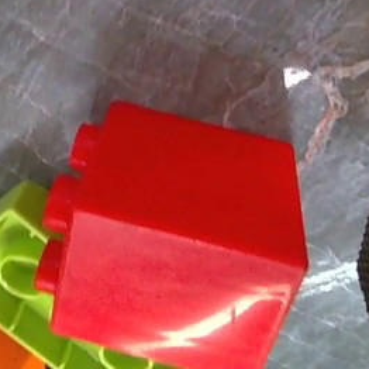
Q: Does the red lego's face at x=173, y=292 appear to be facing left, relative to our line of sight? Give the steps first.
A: Normal (right, down, forward): [-0.11, 0.62, -0.78]
Result: Yep
